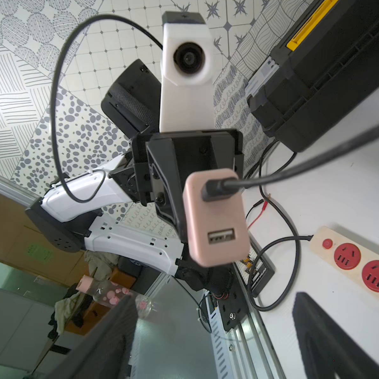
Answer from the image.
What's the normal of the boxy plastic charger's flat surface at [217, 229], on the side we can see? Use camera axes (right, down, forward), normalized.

x=0.10, y=-0.06, z=-0.99

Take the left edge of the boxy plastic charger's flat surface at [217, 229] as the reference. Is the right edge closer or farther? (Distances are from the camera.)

Farther

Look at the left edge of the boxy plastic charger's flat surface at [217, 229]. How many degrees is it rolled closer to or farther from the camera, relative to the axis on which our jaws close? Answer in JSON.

{"direction": "closer", "degrees": 12}

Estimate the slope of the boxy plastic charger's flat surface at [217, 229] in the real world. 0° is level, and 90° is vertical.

76 deg

